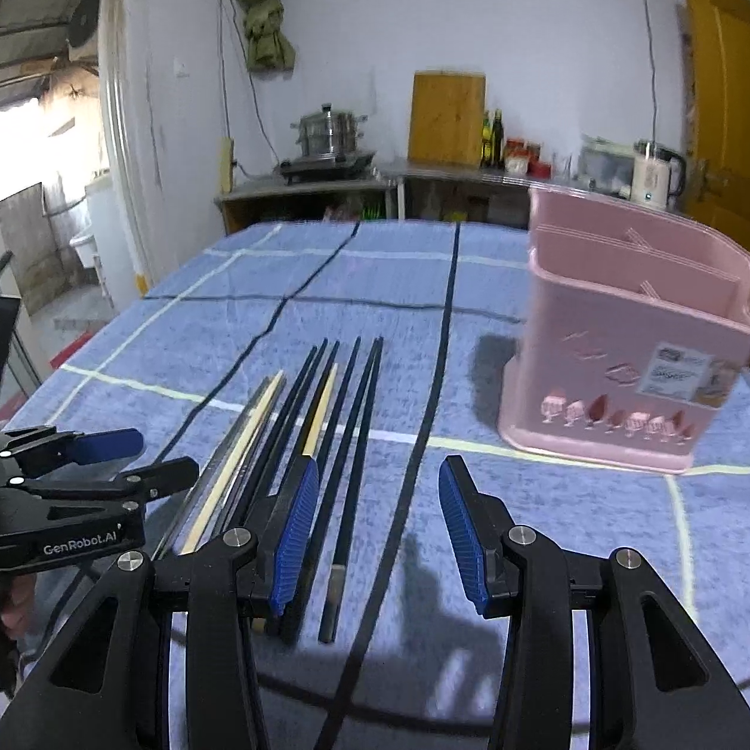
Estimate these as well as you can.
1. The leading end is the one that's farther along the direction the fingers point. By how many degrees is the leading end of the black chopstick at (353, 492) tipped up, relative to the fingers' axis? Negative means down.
24
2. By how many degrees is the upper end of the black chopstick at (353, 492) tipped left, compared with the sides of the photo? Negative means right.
-10
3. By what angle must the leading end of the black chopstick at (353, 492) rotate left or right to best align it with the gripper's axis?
turn it left by 7°
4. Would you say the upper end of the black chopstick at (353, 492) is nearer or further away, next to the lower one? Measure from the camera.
further away
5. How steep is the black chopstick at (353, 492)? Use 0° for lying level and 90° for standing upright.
0°
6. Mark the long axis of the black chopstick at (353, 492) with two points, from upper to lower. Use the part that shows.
(381, 338) and (325, 643)
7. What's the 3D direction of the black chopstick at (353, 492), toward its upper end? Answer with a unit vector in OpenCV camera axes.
[0.11, -0.62, 0.77]
